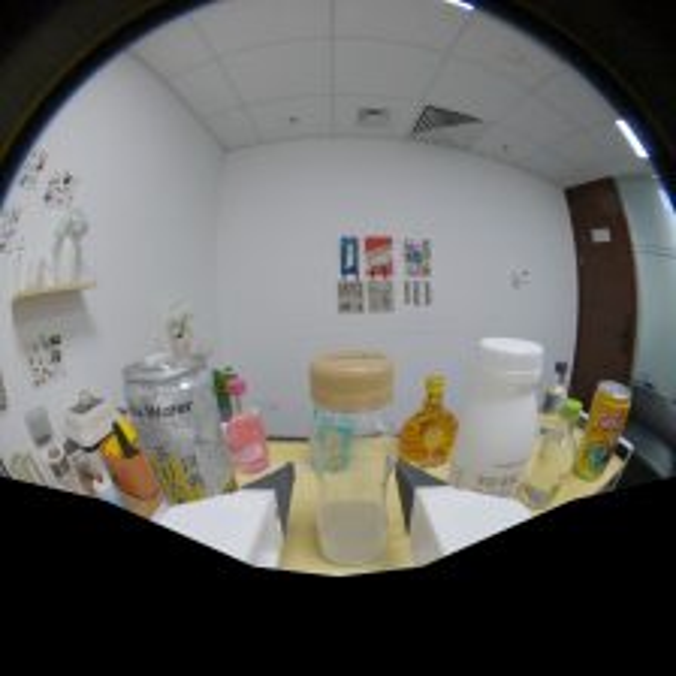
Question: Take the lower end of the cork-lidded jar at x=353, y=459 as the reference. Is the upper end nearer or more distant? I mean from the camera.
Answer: Nearer

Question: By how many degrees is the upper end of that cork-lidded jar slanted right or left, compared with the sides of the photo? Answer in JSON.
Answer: {"direction": "left", "degrees": 1}

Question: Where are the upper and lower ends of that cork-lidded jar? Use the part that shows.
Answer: x=350, y=351 and x=353, y=563

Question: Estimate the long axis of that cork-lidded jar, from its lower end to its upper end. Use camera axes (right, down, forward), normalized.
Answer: x=-0.03, y=-0.99, z=-0.10

